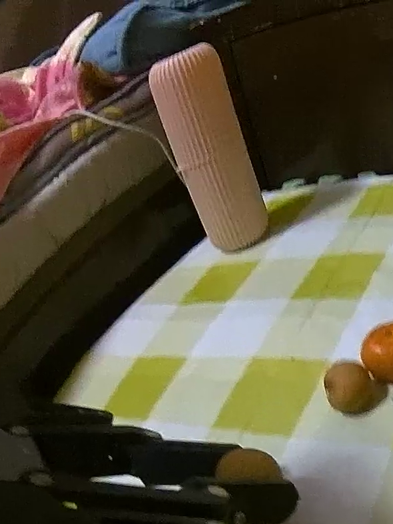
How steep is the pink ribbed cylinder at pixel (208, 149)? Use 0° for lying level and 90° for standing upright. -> 88 deg
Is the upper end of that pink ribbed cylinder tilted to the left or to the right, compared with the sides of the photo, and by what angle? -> 21 deg left
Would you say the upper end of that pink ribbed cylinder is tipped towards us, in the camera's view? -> yes
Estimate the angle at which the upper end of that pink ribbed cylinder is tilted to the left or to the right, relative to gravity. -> 2 deg right
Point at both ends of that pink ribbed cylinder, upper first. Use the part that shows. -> (174, 54) and (247, 246)
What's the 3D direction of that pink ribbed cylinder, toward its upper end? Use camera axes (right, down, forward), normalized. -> [-0.45, -0.81, -0.37]
